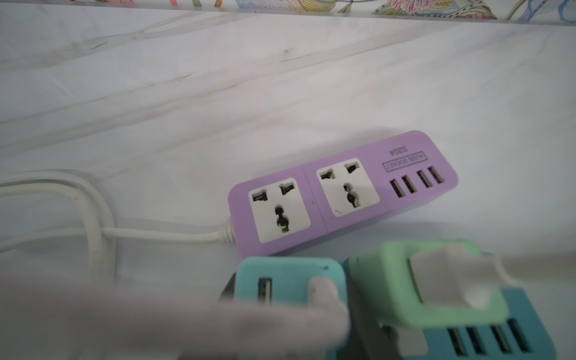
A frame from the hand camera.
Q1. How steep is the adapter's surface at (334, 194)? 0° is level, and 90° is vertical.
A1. 1°

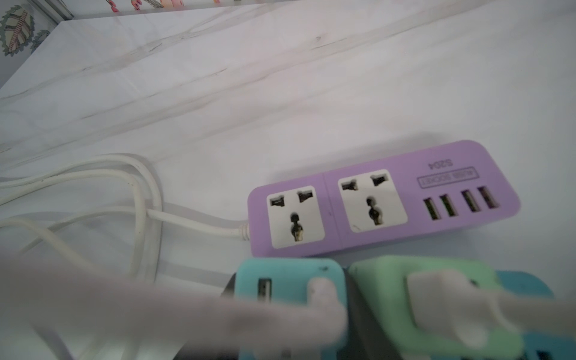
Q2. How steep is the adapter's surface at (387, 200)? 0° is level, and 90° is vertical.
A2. 1°

